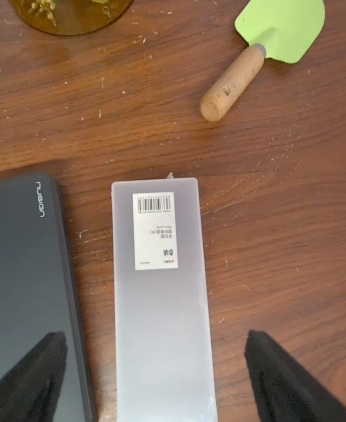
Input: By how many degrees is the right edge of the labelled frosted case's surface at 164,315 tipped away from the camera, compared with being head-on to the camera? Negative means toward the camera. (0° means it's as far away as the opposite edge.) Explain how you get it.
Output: Normal (right, down, forward): x=0.08, y=-0.18, z=-0.98
Result: 3
